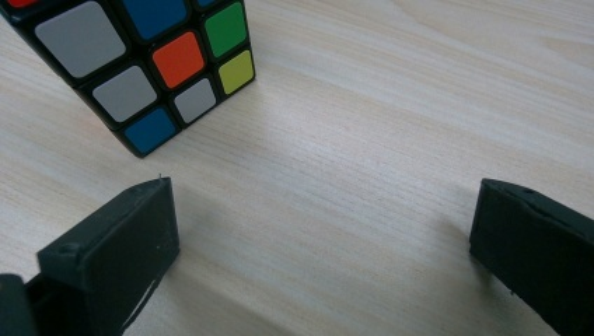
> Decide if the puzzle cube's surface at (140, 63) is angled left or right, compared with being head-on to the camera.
Right
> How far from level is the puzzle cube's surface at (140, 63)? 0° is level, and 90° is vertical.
89°
